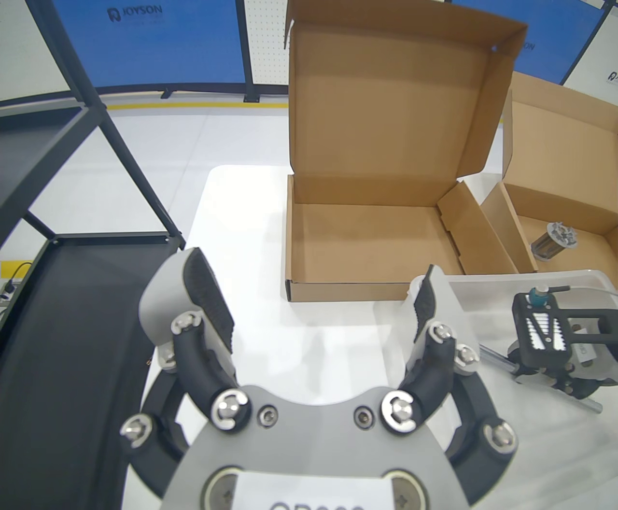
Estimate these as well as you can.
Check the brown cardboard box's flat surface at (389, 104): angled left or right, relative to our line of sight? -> right
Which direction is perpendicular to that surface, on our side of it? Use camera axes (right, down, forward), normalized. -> (0.08, 0.52, -0.85)
